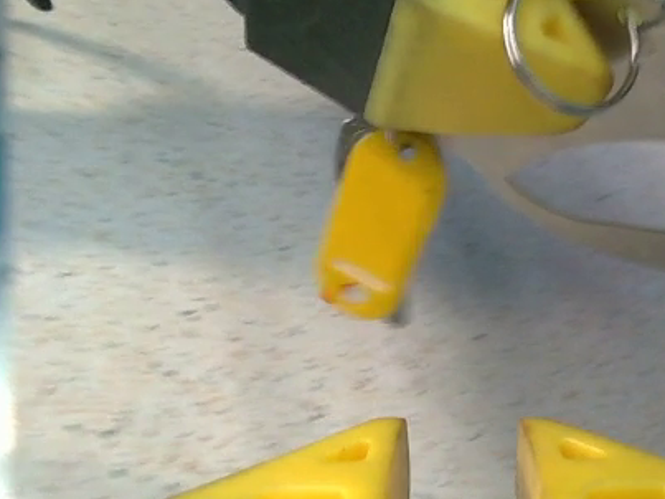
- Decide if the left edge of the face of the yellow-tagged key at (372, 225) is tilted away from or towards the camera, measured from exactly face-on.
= away from the camera
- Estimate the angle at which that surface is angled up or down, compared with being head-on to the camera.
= down by 37 degrees
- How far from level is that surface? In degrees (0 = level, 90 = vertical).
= 81 degrees
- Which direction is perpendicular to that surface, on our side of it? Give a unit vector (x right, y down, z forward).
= [-0.45, 0.57, -0.69]
